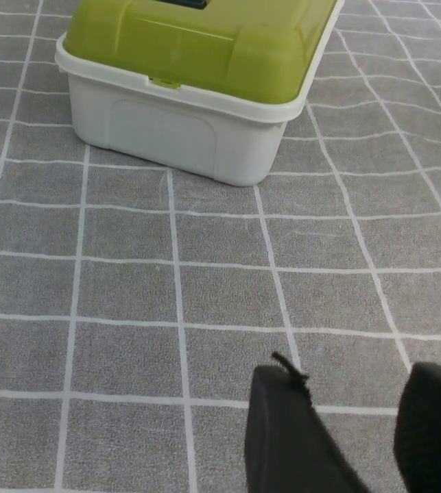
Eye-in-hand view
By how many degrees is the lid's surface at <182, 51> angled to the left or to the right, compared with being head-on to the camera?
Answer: 17 degrees left
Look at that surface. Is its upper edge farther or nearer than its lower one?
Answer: nearer
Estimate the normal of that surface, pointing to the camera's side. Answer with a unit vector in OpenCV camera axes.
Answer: [-0.24, 0.56, -0.79]
